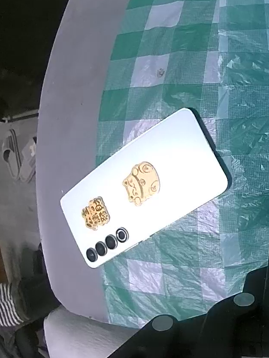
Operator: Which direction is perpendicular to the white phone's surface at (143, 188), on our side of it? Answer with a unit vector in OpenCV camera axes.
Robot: (-0.47, -0.01, -0.88)
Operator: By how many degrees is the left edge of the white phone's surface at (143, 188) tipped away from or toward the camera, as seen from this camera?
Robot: Away from the camera by 26 degrees
